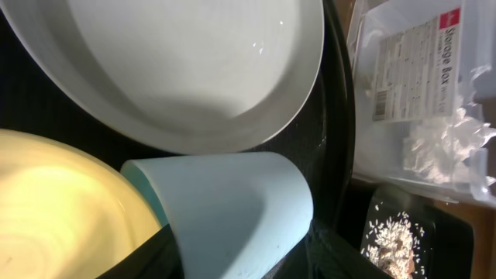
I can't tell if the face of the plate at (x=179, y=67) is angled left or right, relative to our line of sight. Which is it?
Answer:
Right
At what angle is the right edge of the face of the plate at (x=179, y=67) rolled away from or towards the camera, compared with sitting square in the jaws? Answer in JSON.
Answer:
{"direction": "away", "degrees": 34}
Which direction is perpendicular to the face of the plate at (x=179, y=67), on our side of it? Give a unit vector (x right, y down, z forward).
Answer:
[0.55, -0.01, -0.83]
